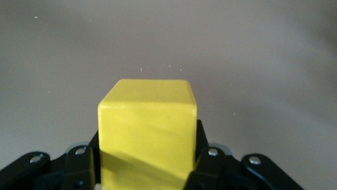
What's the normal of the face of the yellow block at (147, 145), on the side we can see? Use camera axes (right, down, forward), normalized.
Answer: [0.02, 0.30, -0.95]
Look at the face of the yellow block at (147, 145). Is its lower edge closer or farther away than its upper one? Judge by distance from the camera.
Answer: farther away
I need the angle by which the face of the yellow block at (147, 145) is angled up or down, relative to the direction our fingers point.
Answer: up by 1°
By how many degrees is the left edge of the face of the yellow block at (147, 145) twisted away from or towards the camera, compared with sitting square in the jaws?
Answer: towards by 1°
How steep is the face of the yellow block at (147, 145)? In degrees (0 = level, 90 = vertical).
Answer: 8°
